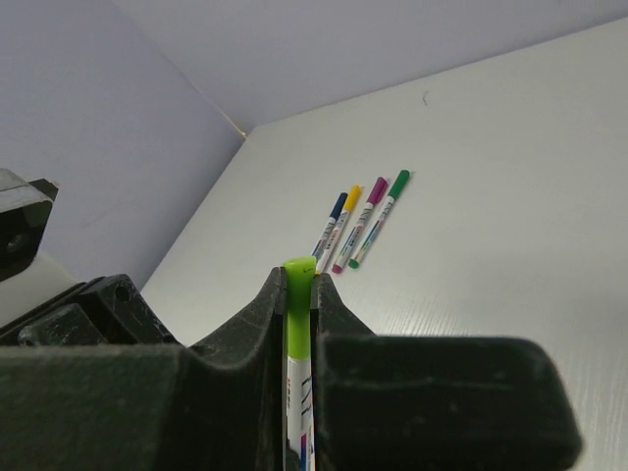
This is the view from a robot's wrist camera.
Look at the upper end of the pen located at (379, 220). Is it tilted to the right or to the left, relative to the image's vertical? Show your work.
Ends: upper (406, 170); lower (353, 268)
Result: Right

